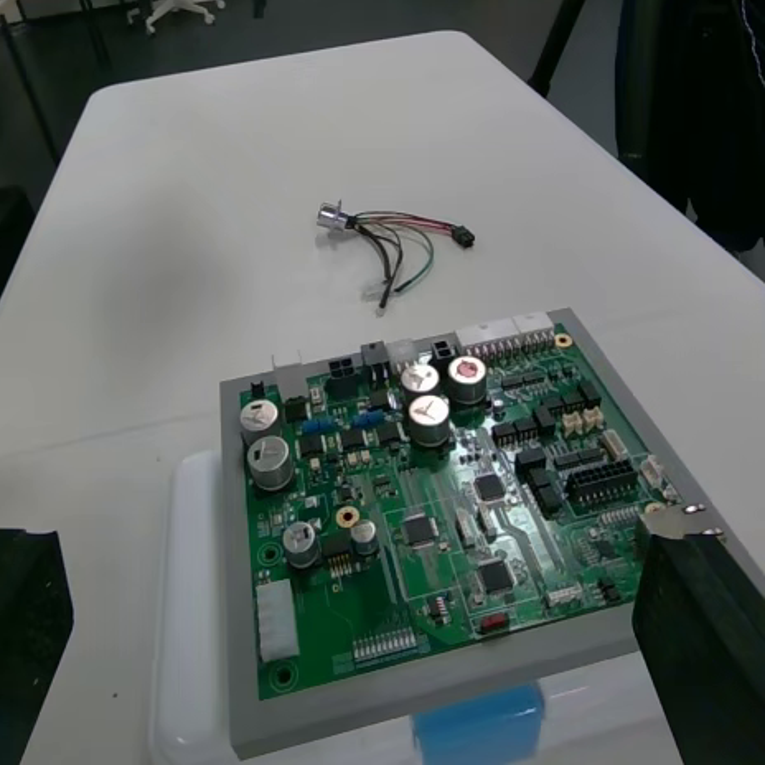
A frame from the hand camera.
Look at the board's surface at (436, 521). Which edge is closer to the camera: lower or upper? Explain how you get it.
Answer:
Normal (right, down, forward): [-0.07, -0.67, -0.74]
Result: lower
